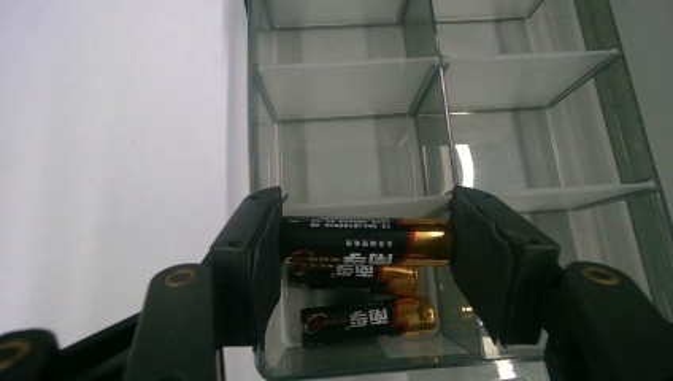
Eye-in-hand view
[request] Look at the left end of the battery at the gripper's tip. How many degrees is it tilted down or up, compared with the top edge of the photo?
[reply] up by 1 degree
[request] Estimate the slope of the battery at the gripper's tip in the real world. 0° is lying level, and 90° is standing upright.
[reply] 1 degree
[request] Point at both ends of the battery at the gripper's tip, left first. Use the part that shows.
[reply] (280, 240) and (453, 243)
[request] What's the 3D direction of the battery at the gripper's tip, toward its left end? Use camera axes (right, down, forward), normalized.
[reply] [-1.00, -0.02, -0.02]
